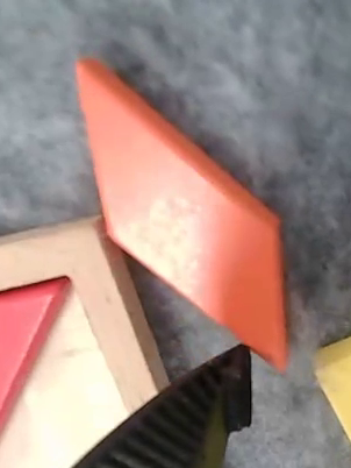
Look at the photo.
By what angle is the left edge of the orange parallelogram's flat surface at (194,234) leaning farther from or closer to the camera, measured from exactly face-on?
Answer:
farther from the camera by 15°
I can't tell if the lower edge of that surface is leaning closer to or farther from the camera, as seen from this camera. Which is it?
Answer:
farther from the camera
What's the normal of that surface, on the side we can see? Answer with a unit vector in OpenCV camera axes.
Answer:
[-0.27, 0.37, -0.89]
